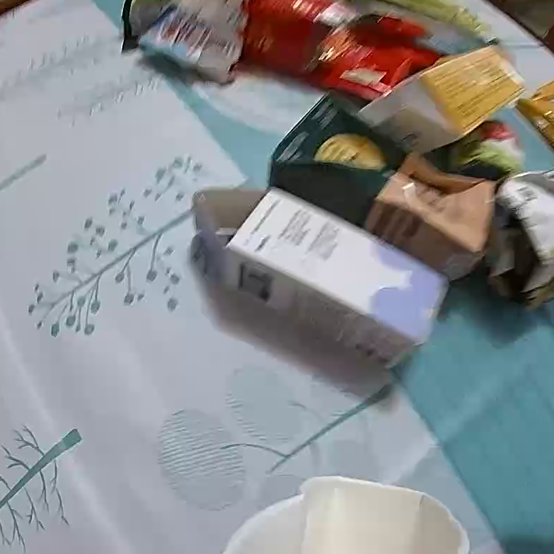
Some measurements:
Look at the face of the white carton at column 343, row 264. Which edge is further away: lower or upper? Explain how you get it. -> Normal (right, down, forward): [0.10, -0.48, -0.87]
Result: The upper edge
